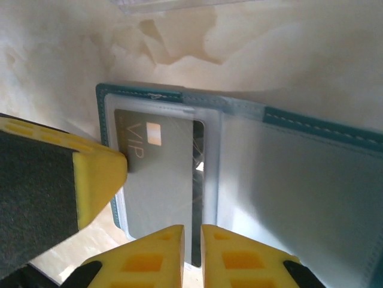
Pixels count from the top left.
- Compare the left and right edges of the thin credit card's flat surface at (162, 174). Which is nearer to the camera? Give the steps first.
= Normal (right, down, forward): x=-0.49, y=0.29, z=-0.82
Result: The right edge.
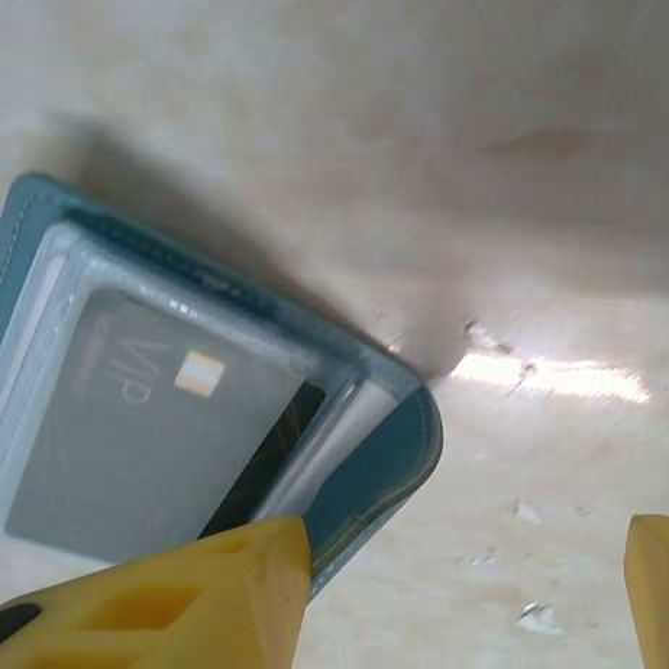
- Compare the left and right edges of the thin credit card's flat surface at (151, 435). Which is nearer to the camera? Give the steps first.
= Normal (right, down, forward): x=-0.19, y=0.45, z=-0.87
Result: The right edge.
